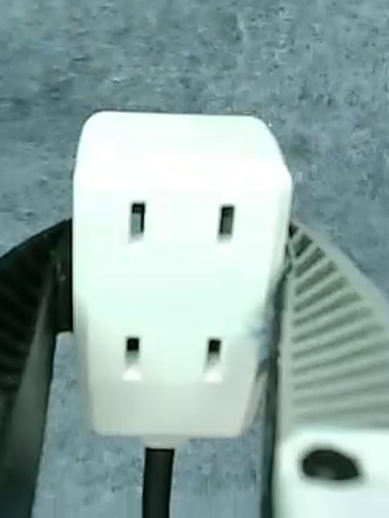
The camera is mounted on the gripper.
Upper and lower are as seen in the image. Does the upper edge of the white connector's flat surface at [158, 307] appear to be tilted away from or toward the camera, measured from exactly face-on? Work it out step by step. Normal (right, down, forward): x=0.02, y=0.56, z=-0.83
Result: Toward the camera
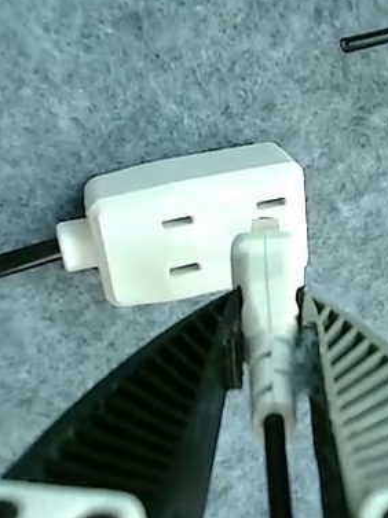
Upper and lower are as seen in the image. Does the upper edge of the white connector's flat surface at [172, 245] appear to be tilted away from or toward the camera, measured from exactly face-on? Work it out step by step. Normal (right, down, forward): x=0.29, y=0.40, z=-0.87
Result: Toward the camera
